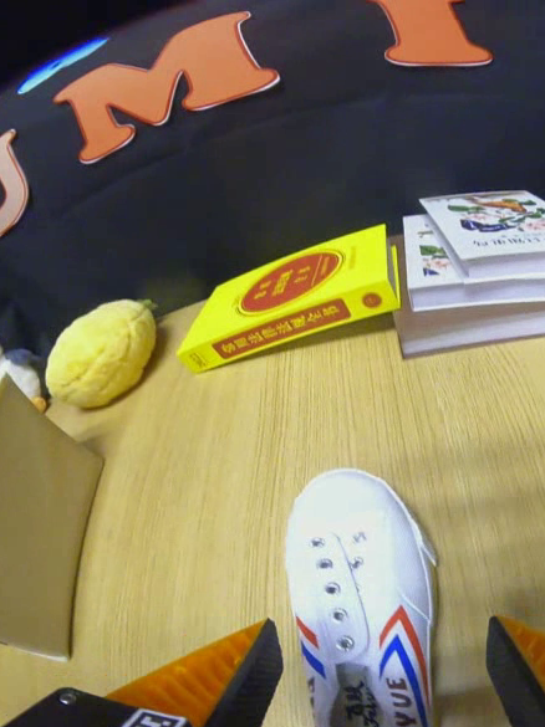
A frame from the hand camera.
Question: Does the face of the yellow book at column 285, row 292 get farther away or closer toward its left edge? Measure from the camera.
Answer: Farther away

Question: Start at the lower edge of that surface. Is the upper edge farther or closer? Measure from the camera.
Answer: Farther

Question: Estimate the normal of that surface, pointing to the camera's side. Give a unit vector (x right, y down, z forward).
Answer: (-0.53, -0.68, -0.51)

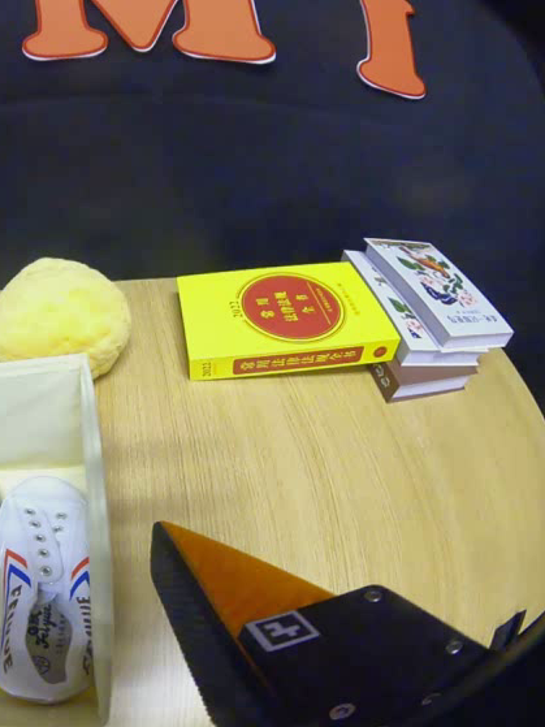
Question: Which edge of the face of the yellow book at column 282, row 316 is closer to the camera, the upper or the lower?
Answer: The lower edge

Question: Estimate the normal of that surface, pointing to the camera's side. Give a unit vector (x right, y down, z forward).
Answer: (0.09, -0.66, -0.75)

